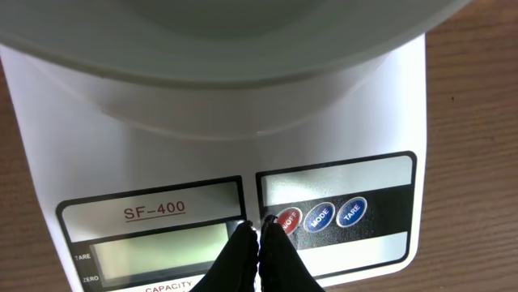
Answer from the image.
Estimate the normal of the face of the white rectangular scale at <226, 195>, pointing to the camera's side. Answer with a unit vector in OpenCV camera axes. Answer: [0.14, 0.23, -0.96]
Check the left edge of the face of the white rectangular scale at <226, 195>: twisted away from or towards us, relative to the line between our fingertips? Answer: Towards
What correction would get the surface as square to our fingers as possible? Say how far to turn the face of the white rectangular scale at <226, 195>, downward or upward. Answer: Turn it 13° down
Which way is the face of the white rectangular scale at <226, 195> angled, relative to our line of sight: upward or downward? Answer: Down
